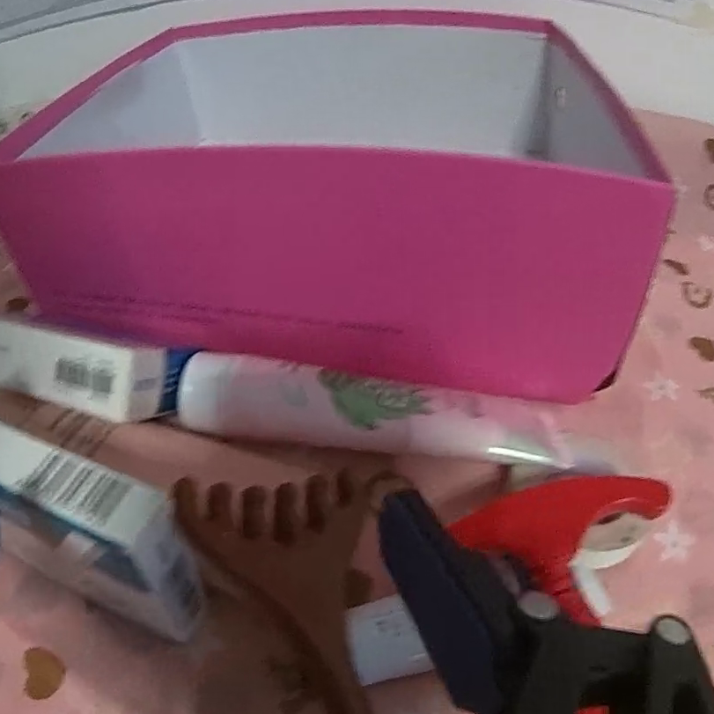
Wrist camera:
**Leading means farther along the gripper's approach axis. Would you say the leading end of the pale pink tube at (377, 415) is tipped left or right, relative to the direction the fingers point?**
left

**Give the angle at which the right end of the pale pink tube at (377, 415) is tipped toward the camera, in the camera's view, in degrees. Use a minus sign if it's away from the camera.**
0

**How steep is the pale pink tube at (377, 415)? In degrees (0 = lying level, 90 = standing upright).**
3°

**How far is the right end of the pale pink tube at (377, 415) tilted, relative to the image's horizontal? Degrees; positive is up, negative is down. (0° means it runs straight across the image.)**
-8

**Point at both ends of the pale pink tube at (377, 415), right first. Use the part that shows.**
(574, 440) and (178, 386)

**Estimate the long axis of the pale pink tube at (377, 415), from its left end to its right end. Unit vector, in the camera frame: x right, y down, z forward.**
[0.99, 0.12, -0.06]

